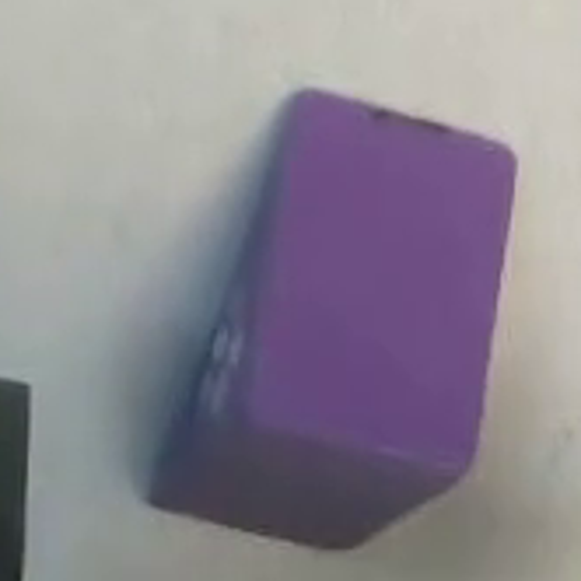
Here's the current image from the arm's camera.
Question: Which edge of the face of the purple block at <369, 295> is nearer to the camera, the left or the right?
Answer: Left.

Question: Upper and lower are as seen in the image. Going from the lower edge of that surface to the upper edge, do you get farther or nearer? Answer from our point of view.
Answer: Farther.

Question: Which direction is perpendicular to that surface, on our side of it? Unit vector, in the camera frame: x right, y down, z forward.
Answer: [0.23, -0.37, -0.90]

